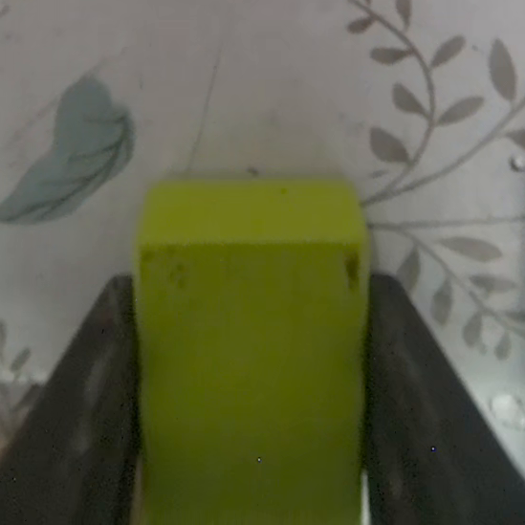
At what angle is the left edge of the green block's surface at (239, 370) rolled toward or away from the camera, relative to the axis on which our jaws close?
toward by 1 degree
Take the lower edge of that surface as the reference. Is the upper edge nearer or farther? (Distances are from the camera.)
nearer
